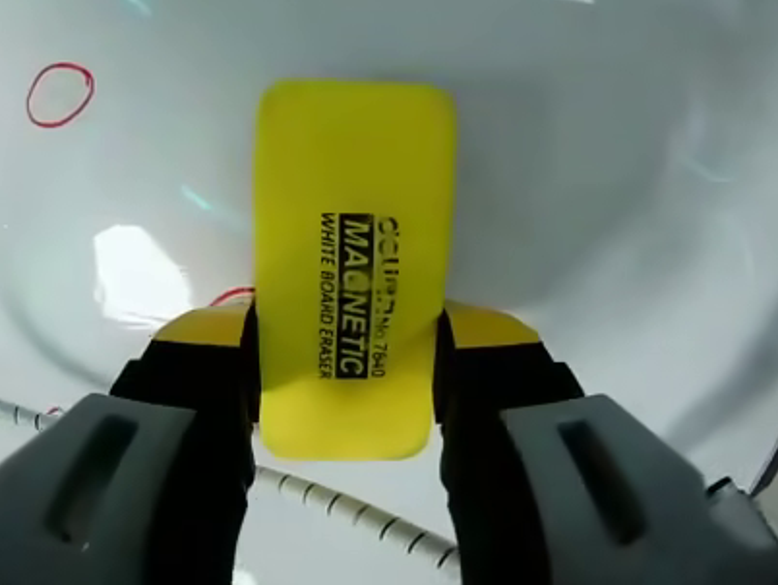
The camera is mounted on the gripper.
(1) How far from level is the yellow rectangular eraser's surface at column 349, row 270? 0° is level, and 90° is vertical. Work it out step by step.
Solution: Normal (right, down, forward): [0.15, 0.28, -0.95]
Up: [0.10, 0.33, -0.94]
Result: 4 degrees
